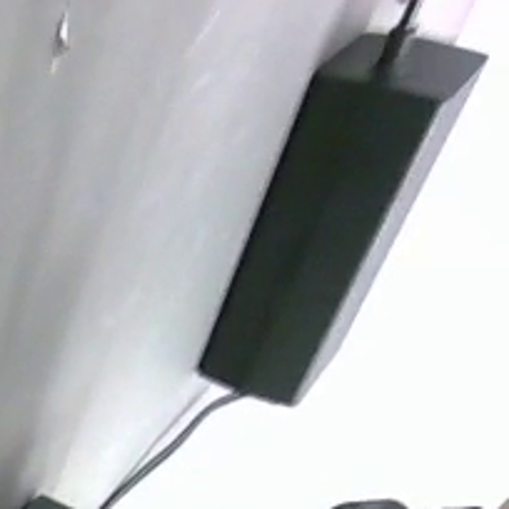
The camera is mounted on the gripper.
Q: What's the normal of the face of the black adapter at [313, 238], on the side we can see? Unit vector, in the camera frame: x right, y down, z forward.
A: [-0.18, 0.30, -0.94]
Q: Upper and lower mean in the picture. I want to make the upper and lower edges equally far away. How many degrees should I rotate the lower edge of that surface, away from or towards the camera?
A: turn it towards the camera by 17°
